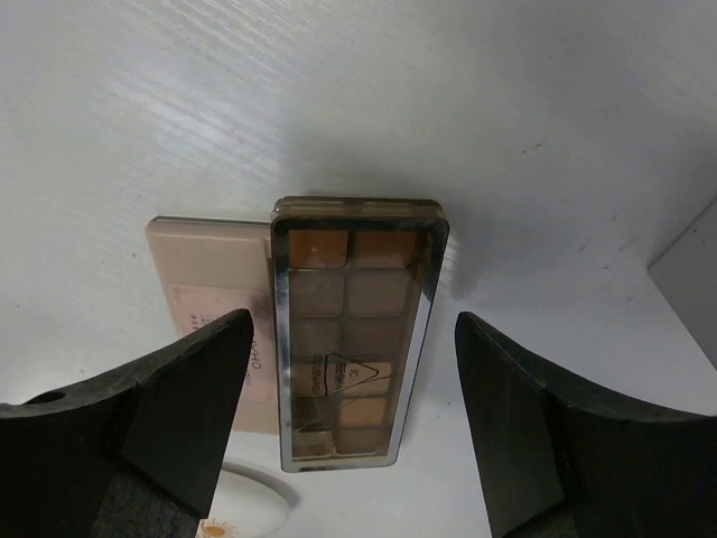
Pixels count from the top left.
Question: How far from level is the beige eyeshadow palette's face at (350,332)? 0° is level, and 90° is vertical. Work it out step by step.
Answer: Normal (right, down, forward): [0.02, 0.58, -0.82]
Up: [-0.12, 0.58, -0.81]
Result: 8°.

